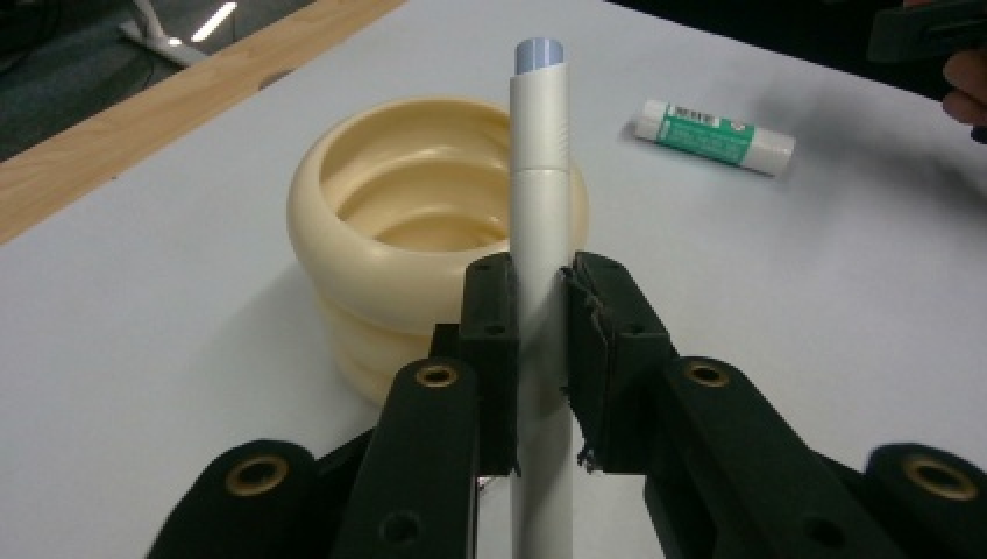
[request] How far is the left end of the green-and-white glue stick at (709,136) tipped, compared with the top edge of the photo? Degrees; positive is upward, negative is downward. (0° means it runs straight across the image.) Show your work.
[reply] Ends: left (634,115); right (790,158)
Result: 15
